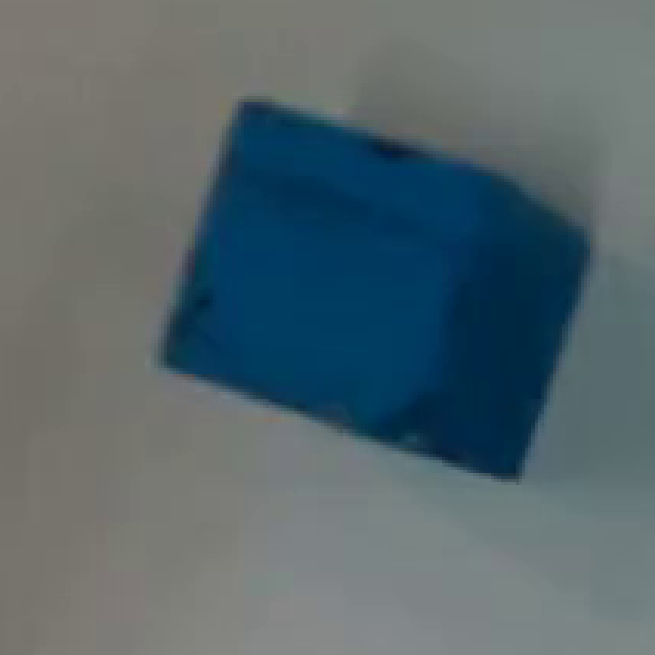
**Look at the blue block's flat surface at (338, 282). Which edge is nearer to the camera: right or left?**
Right

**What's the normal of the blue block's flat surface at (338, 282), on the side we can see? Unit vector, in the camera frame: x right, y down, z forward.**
x=-0.44, y=-0.17, z=-0.88

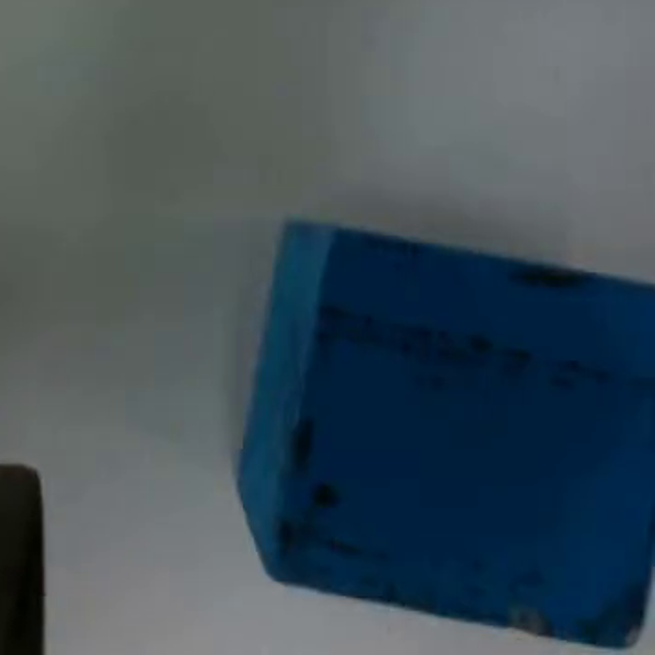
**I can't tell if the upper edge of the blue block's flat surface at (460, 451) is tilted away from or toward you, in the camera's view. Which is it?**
Toward

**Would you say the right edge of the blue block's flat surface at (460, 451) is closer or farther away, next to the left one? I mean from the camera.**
Farther away

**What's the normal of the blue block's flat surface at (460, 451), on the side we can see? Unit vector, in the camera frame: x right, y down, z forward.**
x=0.14, y=0.08, z=-0.99

